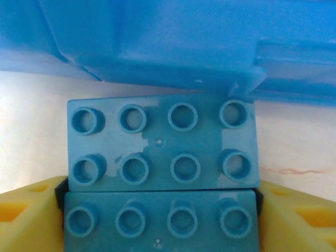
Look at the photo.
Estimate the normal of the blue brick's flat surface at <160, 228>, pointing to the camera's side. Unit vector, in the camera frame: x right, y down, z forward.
x=-0.04, y=0.01, z=-1.00

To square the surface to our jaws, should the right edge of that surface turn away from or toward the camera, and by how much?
turn it away from the camera by 4 degrees

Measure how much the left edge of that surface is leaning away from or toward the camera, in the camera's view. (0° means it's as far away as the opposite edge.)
away by 4 degrees

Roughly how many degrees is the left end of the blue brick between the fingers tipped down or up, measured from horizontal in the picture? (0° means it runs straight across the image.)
down by 2 degrees

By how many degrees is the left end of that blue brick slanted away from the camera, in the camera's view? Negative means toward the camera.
5

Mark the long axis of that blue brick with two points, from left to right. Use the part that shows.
<62, 224> and <259, 218>

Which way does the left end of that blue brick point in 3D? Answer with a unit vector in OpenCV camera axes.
x=-1.00, y=0.06, z=0.03

